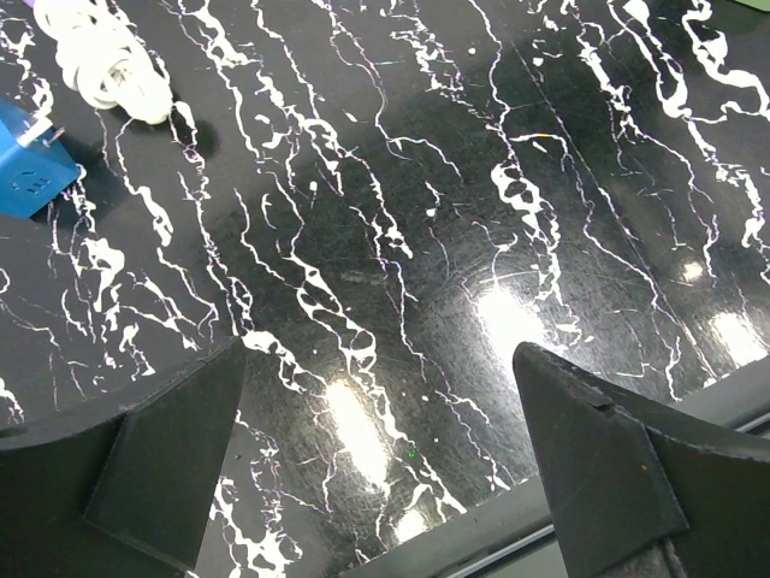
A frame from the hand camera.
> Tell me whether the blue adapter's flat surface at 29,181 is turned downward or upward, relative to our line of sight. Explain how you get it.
Normal (right, down, forward): [0.65, 0.75, -0.14]
Result: down
